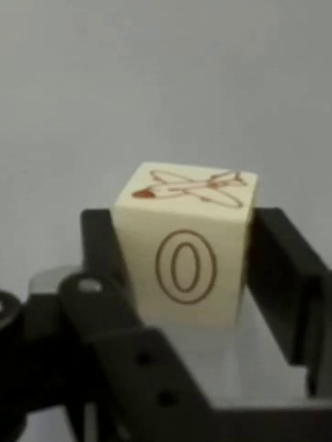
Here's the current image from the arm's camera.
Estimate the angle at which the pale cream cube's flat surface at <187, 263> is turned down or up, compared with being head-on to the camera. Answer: down by 29 deg
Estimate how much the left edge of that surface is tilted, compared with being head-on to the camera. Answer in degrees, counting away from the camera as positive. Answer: 7
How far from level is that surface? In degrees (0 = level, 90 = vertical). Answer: 56 deg
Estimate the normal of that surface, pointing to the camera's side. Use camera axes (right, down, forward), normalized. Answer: x=-0.13, y=0.43, z=-0.89
